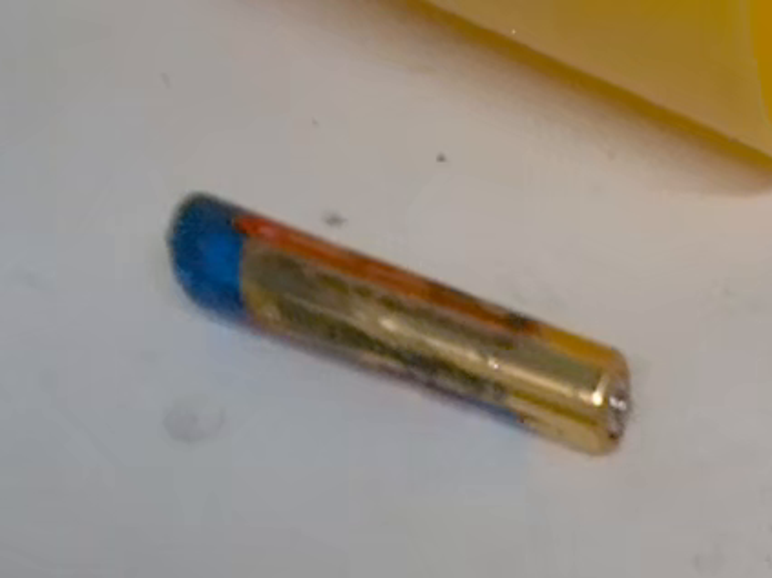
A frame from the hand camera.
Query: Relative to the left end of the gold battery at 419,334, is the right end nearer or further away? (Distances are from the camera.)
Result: Nearer
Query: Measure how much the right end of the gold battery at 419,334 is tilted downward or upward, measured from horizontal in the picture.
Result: Down by 21°
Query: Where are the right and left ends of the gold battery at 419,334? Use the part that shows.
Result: 630,413 and 168,240
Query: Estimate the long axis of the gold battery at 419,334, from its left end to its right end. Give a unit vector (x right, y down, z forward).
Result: (0.90, 0.21, -0.38)
